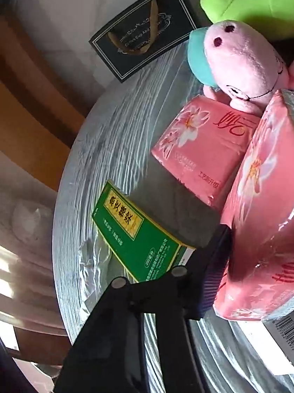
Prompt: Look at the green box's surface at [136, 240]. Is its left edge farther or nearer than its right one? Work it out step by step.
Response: Normal (right, down, forward): x=-0.70, y=-0.38, z=-0.60
Result: Farther.

